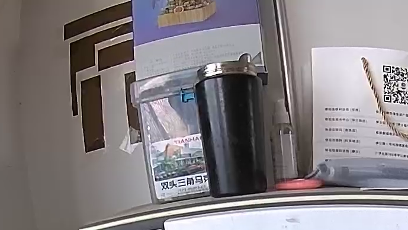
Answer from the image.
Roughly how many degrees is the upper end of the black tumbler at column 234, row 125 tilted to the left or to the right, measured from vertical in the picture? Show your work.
Ends: upper column 228, row 57; lower column 239, row 195
Result: Left by 5°
